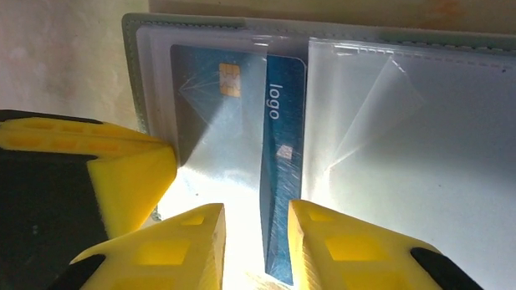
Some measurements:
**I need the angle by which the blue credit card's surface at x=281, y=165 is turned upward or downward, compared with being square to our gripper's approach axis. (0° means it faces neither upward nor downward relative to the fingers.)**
7° up

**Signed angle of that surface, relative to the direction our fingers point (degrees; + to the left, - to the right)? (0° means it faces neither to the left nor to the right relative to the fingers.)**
31

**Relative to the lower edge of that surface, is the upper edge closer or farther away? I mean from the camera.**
Closer

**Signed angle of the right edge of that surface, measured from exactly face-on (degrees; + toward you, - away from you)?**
30

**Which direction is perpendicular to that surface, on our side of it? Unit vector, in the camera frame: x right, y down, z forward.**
(-0.50, 0.41, -0.76)

